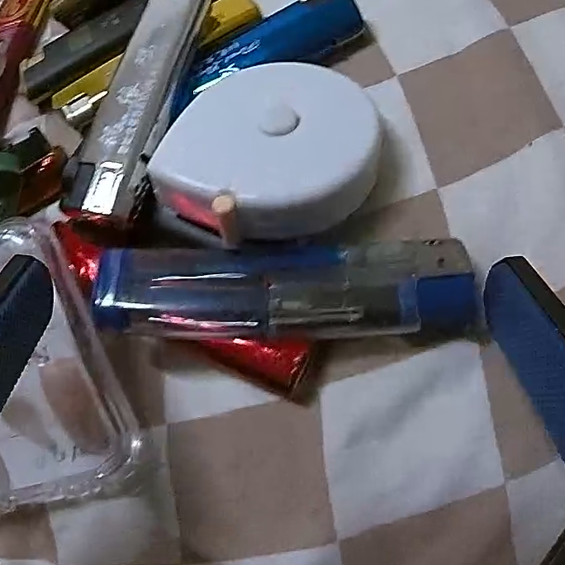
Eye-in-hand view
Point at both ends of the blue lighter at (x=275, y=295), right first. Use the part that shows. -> (x=480, y=280) and (x=71, y=290)
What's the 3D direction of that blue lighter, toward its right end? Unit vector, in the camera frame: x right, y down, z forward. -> [1.00, -0.03, -0.08]
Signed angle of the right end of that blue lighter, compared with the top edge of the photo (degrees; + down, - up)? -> -1
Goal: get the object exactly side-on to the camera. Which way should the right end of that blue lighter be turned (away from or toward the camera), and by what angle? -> Turn it away from the camera by 7°
